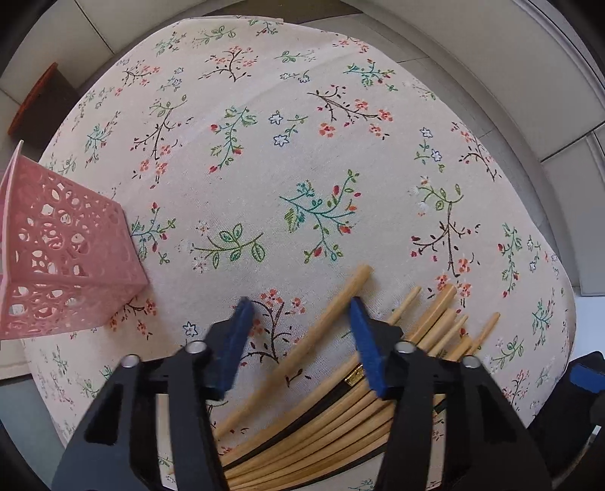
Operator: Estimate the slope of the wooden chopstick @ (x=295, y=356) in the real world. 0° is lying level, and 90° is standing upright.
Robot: 1 degree
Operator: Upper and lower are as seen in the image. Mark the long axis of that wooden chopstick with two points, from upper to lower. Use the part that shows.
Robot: (x=368, y=265) and (x=215, y=437)
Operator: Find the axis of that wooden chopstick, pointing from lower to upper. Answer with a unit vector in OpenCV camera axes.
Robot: [0.62, -0.78, 0.08]
